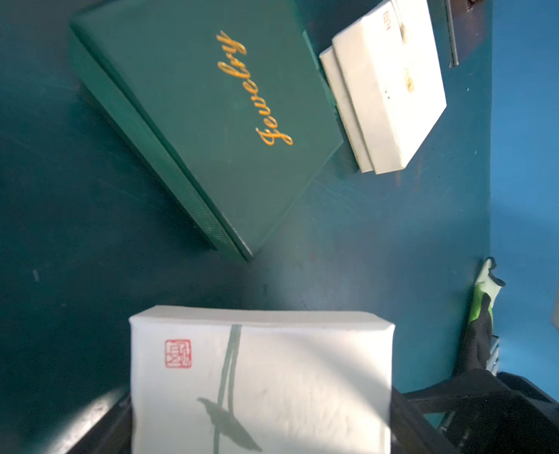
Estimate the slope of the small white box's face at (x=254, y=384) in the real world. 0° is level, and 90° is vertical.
34 degrees.
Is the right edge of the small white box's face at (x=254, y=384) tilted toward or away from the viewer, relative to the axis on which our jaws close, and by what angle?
2 degrees away from the viewer.
